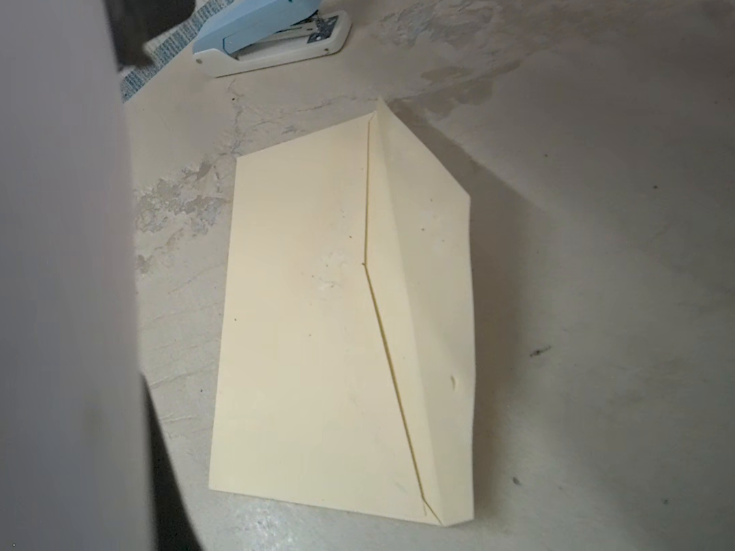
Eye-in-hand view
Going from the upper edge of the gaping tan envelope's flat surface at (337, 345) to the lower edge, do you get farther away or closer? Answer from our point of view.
closer
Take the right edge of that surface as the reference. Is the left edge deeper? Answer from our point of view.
yes
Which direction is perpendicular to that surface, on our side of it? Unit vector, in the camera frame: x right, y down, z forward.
x=-0.34, y=-0.46, z=-0.82
